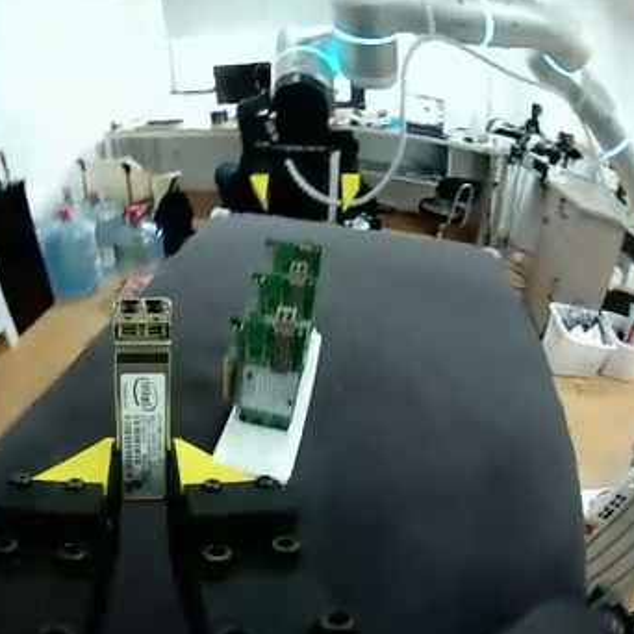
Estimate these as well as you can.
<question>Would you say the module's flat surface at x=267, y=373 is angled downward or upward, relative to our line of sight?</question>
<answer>Down.</answer>
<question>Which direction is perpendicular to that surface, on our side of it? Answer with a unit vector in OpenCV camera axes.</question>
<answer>(-0.06, 0.52, -0.86)</answer>
